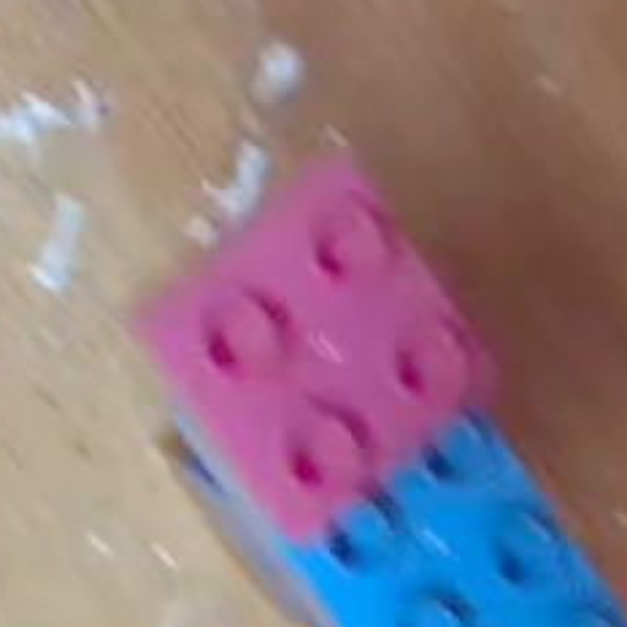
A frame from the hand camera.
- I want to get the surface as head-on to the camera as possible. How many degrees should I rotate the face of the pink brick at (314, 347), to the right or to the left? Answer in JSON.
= {"turn": "left", "degrees": 14}
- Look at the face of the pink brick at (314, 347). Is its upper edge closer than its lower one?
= yes
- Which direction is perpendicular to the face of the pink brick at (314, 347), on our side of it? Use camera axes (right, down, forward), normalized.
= (0.24, 0.15, -0.96)
